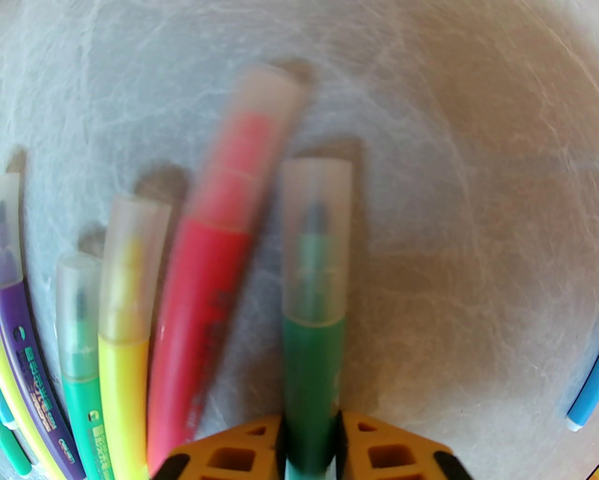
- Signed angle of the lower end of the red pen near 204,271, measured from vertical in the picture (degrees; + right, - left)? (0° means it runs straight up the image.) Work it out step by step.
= Ends: lower 164,478; upper 277,68
Result: -15
